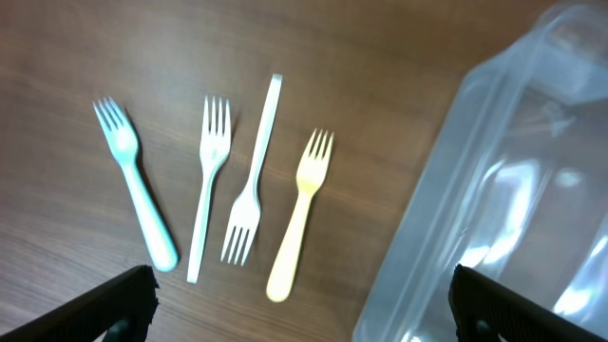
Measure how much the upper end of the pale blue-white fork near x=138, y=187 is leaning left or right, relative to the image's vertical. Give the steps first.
Ends: upper x=106, y=98; lower x=168, y=271
Result: Left by 20°.
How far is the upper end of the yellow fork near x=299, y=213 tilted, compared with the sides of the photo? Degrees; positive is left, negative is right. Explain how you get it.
Ends: upper x=321, y=130; lower x=275, y=302
Result: -15
